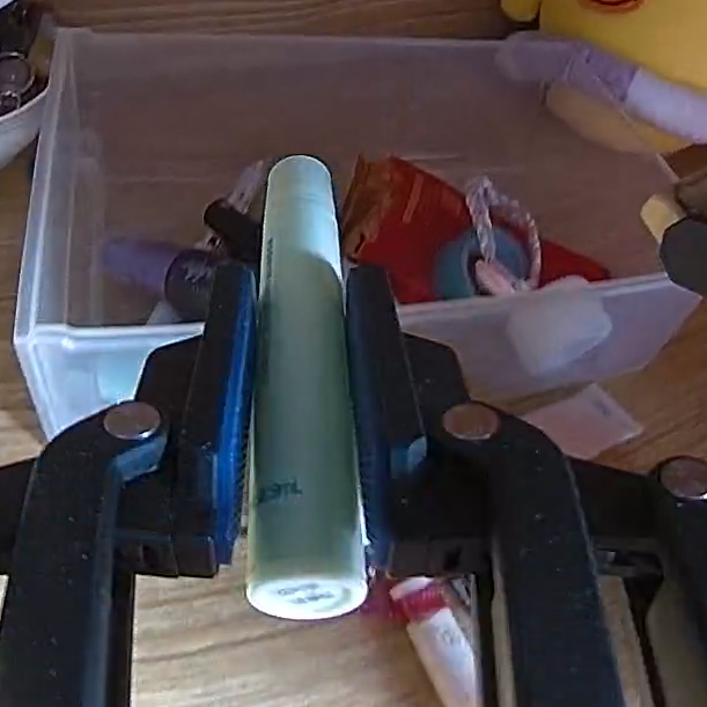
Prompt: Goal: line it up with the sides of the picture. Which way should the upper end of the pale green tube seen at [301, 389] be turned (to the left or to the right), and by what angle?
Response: 0 degrees.

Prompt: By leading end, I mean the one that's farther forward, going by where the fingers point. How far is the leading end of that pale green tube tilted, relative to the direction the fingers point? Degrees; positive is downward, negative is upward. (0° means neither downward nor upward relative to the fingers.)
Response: -16

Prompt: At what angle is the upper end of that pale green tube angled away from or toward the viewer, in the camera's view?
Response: 41 degrees away from the viewer.

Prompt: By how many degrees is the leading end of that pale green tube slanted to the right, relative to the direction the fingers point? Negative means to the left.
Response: 0

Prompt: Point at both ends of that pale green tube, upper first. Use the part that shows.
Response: [301, 156] and [303, 619]

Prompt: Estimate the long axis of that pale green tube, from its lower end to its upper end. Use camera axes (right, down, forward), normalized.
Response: (-0.06, -0.78, 0.62)

